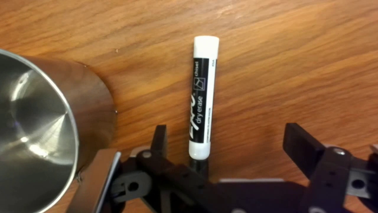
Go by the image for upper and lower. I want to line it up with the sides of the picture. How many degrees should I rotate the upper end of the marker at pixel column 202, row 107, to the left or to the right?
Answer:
Turn it to the left by 4 deg.
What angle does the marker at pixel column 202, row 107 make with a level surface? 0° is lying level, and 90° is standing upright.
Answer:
1 deg.
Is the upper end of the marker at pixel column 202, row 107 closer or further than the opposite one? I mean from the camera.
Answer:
Closer.
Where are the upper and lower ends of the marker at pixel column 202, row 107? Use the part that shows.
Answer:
column 206, row 35 and column 197, row 178
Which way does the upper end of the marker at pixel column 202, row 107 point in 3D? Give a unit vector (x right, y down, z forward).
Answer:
x=0.05, y=-0.98, z=-0.18
